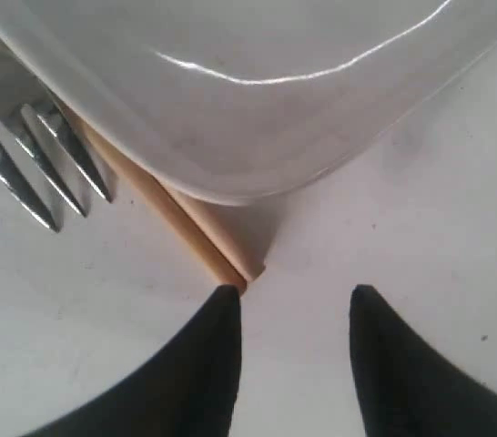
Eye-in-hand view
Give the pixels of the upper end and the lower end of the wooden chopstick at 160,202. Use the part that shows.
64,105 and 245,289

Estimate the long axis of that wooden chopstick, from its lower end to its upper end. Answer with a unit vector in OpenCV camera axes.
[-0.68, -0.72, -0.13]

